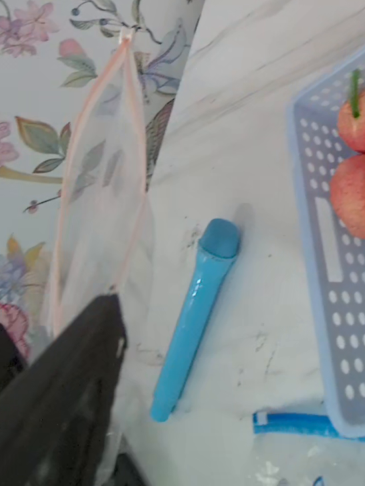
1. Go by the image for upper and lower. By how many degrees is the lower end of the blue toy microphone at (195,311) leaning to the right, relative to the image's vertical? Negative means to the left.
-19
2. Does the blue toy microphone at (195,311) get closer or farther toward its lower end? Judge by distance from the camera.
Farther.
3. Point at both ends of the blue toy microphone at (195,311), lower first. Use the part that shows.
(157,421) and (227,220)
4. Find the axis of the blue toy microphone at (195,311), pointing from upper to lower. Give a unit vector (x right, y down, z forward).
(-0.29, 0.85, 0.43)
